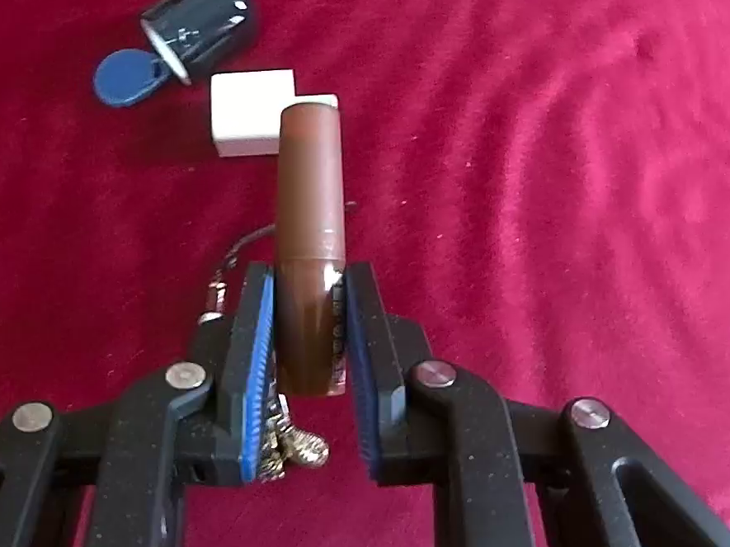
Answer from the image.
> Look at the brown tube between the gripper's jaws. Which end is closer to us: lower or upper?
lower
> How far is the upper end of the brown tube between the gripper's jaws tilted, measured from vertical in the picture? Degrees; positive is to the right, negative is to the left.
0
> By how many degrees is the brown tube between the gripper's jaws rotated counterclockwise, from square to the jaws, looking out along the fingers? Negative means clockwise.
0
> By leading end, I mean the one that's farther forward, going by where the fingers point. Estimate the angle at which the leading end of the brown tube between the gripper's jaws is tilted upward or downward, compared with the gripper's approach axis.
51 degrees up
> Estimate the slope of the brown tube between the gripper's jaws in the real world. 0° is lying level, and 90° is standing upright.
3 degrees
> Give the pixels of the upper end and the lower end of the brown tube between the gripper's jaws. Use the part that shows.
[308, 103] and [309, 395]
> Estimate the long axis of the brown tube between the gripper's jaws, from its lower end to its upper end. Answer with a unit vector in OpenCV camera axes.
(-0.03, -0.98, 0.17)
